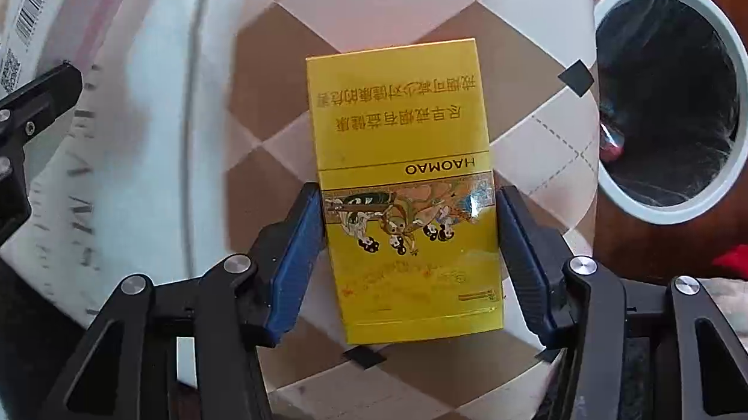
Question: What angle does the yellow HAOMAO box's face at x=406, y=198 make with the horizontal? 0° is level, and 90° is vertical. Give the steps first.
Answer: Normal (right, down, forward): [-0.09, 0.23, -0.97]
Up: [-0.14, 0.17, -0.97]
Result: 4 degrees

